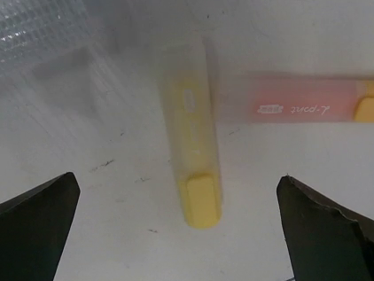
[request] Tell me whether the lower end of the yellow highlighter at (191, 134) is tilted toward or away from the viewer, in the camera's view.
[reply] away
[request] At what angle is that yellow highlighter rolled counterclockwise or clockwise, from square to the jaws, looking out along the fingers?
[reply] CCW by 9 degrees
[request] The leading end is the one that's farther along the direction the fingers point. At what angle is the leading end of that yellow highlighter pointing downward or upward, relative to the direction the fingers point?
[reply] up by 63 degrees
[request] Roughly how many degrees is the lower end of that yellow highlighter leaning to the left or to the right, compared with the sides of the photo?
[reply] right by 9 degrees
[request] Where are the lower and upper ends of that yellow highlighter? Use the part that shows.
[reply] (205, 228) and (177, 39)
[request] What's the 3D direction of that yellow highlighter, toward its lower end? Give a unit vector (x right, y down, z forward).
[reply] x=0.14, y=0.90, z=0.41
